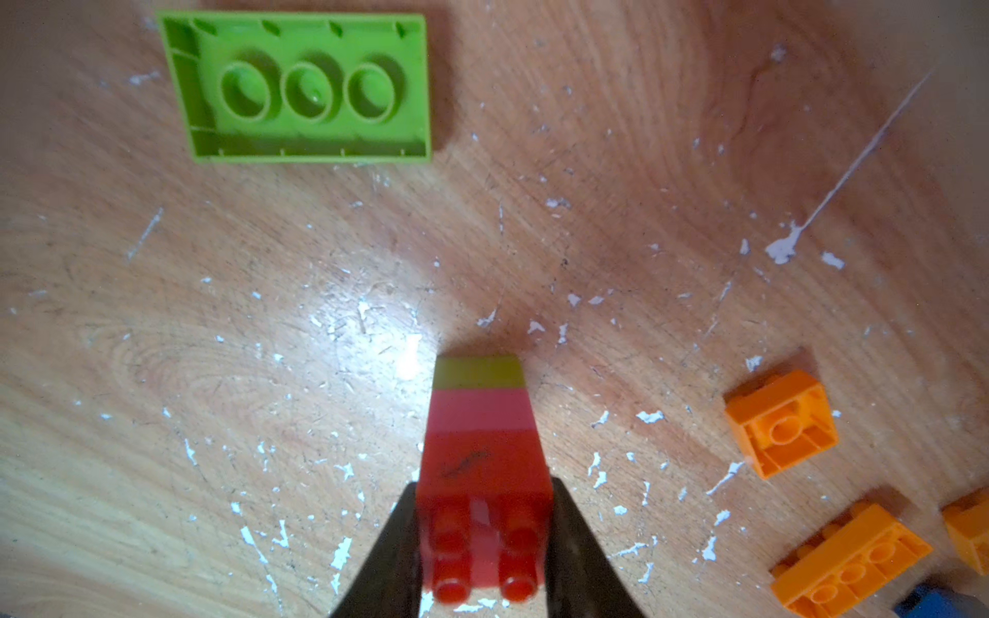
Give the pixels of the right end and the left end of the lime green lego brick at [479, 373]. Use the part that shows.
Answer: [525, 371] and [433, 375]
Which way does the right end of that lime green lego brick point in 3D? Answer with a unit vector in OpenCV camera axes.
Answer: (1.00, -0.03, 0.08)
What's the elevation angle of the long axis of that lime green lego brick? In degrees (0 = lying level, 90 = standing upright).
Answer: 1°
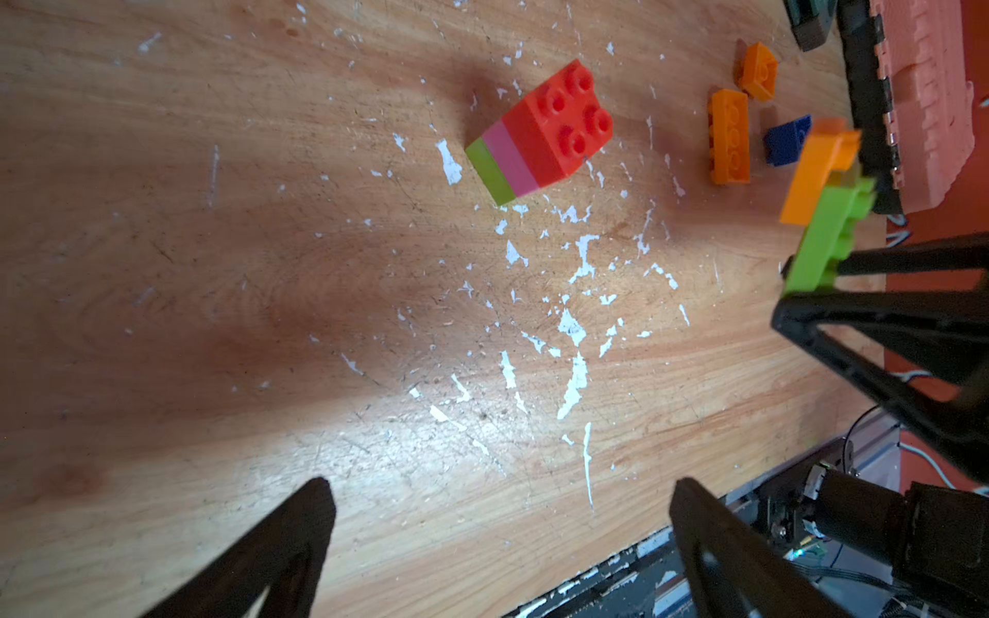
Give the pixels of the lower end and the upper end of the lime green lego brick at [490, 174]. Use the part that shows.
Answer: [509, 203] and [471, 143]
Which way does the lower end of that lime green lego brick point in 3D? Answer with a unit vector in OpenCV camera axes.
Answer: (0.58, 0.76, 0.29)
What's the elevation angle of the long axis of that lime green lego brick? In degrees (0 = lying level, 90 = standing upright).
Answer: 3°
